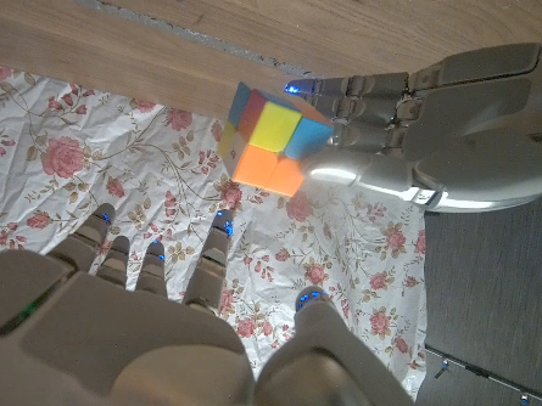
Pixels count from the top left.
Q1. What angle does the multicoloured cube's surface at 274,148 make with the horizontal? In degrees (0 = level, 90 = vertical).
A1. 56°

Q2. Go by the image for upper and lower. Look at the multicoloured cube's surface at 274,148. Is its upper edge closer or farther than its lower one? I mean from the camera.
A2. closer

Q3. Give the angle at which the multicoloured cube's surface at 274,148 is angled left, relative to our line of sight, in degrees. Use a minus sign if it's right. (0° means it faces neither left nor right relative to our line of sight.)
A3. -17

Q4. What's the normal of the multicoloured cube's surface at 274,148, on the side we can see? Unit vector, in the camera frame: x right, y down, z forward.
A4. [0.25, 0.54, -0.80]

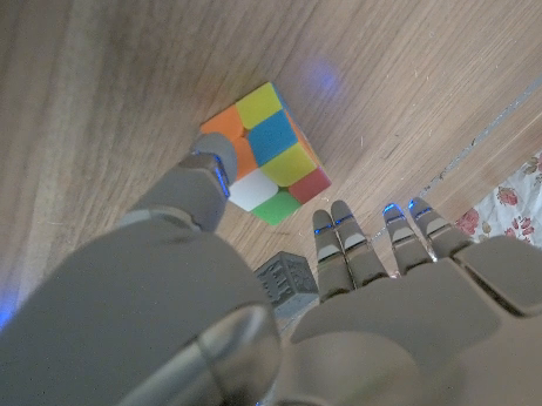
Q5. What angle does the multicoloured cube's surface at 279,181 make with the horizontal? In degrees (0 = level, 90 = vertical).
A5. 2°

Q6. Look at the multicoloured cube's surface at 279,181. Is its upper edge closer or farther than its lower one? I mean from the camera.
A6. closer

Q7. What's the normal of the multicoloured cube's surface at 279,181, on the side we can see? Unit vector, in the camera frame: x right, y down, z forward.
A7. [0.28, 0.74, -0.62]

